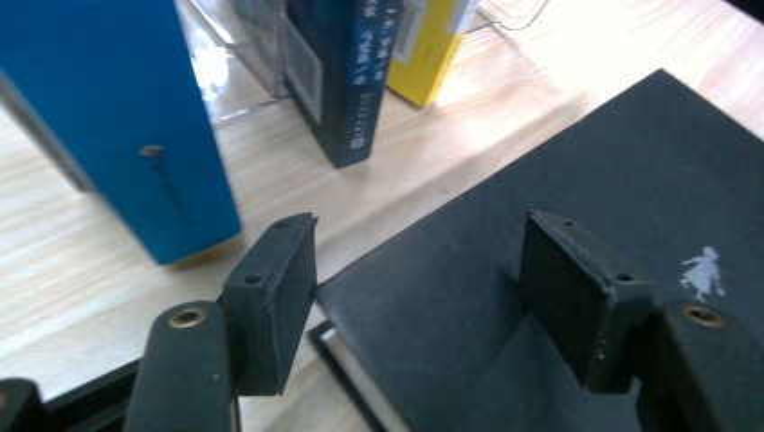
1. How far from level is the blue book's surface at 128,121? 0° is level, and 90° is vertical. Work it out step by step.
Normal (right, down, forward): [0.56, 0.73, -0.39]
Up: [0.23, -0.51, -0.83]
Result: 86°
